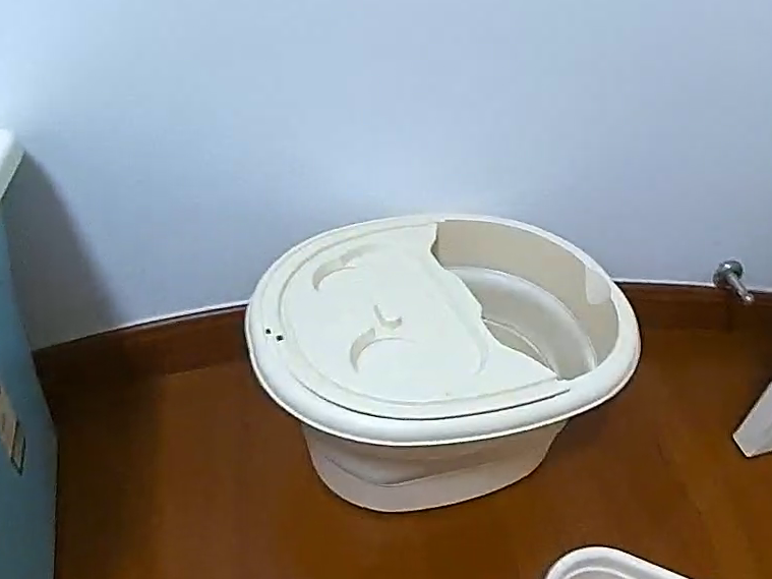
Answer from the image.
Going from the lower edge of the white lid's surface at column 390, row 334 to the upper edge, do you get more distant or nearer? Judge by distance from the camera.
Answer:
more distant
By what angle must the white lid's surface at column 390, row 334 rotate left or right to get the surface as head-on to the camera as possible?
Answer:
turn it left by 6 degrees
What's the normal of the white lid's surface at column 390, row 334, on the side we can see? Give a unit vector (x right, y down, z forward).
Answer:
x=0.07, y=-0.79, z=-0.60
